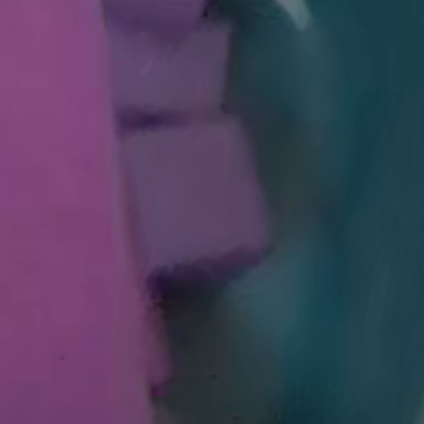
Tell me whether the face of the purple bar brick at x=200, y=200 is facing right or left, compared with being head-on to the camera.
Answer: right
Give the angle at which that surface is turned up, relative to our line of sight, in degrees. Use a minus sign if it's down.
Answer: 18
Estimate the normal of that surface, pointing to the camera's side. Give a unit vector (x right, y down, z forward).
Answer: x=0.23, y=-0.29, z=-0.93
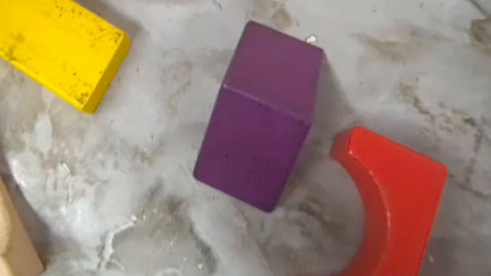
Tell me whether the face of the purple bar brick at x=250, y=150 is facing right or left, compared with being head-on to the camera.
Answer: left
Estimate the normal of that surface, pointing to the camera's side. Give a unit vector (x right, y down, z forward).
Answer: x=-0.21, y=0.61, z=-0.77
